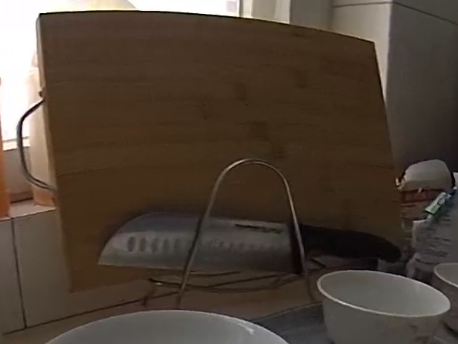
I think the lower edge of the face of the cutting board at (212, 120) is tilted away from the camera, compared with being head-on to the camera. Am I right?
no
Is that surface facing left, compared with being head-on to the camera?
no
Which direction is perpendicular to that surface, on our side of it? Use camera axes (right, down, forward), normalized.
[0.49, -0.21, -0.85]
